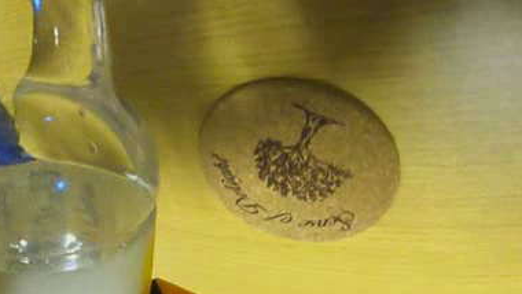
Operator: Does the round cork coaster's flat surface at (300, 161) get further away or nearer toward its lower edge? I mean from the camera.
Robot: further away
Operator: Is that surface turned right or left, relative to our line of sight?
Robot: left
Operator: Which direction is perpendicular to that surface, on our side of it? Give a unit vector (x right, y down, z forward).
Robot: (-0.37, 0.57, -0.74)
